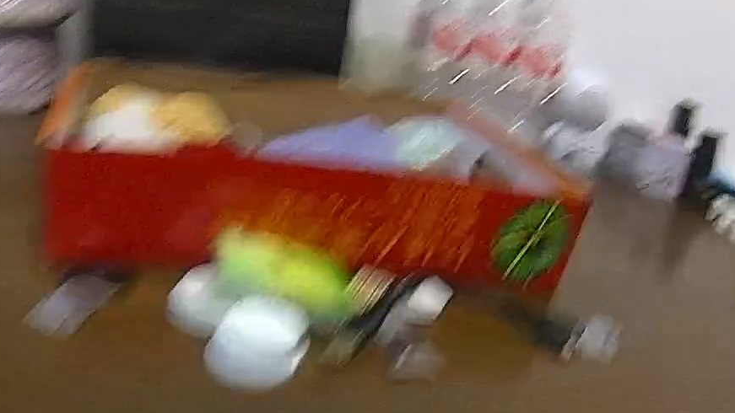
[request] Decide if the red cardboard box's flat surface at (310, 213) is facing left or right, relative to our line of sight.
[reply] right
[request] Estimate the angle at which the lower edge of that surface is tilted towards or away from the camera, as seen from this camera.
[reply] 25° away from the camera
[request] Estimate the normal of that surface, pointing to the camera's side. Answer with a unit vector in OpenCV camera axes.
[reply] [0.29, 0.41, -0.87]
